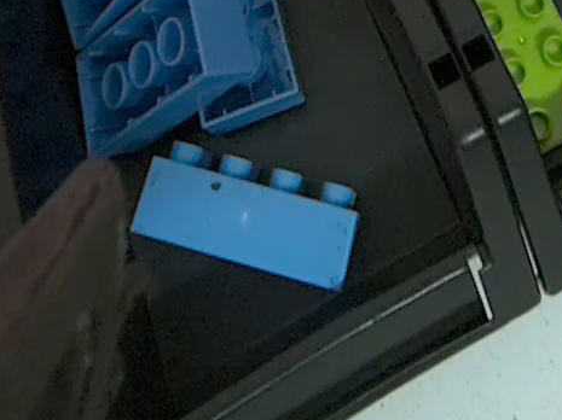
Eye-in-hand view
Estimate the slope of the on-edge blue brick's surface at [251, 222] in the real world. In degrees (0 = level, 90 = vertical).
1 degree
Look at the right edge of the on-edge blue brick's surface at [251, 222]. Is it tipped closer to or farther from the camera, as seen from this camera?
closer
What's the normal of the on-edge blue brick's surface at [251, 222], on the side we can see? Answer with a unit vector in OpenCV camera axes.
x=-0.15, y=-0.03, z=-0.99
